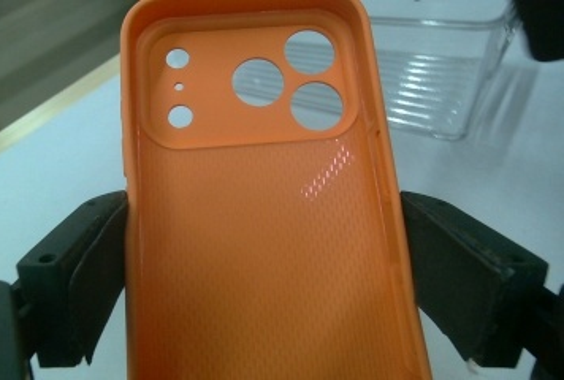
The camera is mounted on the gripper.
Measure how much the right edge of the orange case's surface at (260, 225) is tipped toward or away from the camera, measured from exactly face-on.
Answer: 4° away.
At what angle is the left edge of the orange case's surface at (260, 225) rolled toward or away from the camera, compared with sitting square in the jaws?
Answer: 1° away.
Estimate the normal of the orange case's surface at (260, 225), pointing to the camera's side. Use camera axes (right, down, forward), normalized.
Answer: [0.13, -0.19, -0.97]
